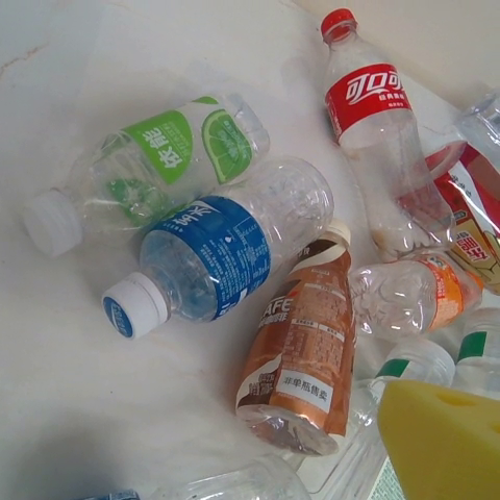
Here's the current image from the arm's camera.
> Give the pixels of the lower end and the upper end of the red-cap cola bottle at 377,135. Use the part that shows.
419,254 and 333,11
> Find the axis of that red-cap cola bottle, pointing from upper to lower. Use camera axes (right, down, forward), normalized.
(0.22, 0.95, -0.23)
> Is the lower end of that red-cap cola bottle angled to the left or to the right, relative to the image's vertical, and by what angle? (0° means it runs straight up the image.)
to the right by 20 degrees
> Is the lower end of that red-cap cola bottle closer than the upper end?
yep
